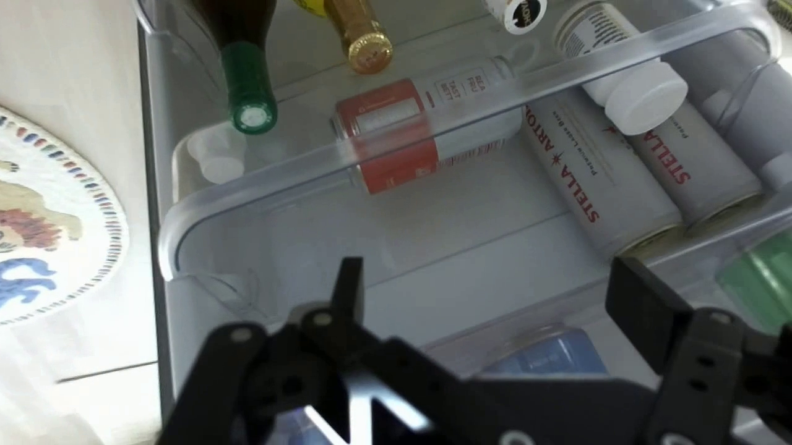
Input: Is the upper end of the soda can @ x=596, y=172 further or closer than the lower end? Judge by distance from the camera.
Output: further
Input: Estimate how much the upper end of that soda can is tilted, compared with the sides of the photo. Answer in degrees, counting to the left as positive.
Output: 34
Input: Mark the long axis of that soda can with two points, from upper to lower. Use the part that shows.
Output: x=542, y=93 and x=652, y=255
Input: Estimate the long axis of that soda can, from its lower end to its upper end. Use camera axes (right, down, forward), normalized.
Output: (-0.37, -0.84, 0.40)
